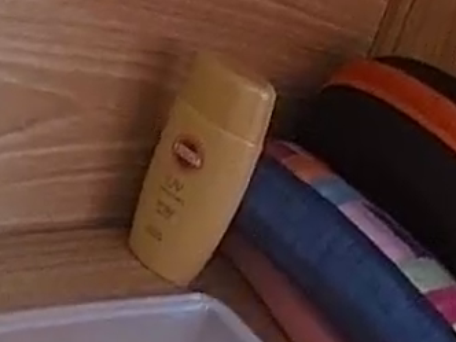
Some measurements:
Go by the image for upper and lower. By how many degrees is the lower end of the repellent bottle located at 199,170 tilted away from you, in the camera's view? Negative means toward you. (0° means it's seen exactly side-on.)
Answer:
19
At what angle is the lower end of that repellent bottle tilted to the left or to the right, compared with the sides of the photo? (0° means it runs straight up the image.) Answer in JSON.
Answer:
{"direction": "left", "degrees": 21}
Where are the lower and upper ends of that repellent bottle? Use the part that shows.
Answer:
157,274 and 238,66
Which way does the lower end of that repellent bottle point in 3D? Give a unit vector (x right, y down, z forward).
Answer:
x=-0.39, y=0.87, z=0.31
